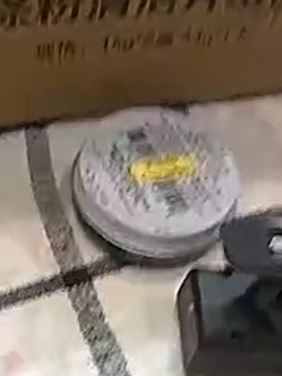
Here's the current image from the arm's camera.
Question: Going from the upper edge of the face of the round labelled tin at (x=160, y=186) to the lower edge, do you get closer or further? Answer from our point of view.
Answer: closer

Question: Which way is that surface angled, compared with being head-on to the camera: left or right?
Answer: right

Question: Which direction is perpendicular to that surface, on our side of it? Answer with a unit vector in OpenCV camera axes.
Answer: (0.19, -0.60, -0.78)

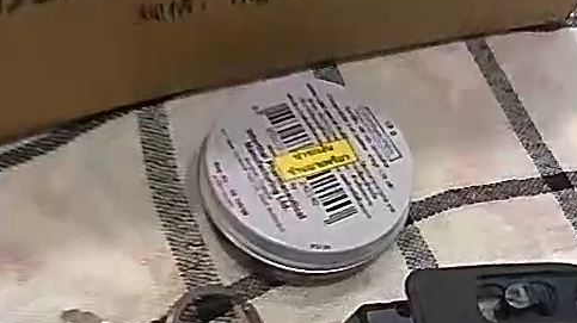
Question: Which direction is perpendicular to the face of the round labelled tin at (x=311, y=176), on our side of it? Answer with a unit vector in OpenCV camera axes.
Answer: (0.17, -0.53, -0.83)

